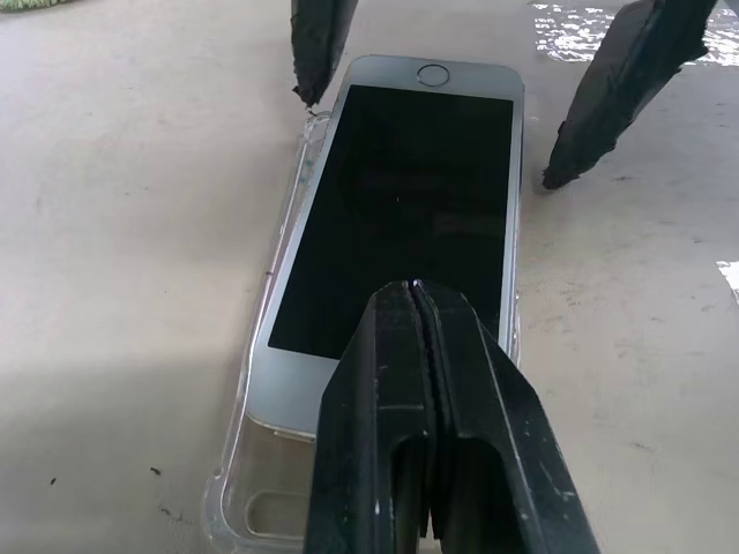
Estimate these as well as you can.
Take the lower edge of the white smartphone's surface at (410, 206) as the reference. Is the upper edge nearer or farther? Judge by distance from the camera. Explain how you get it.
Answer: Normal (right, down, forward): [-0.01, -0.48, -0.87]
Result: Farther
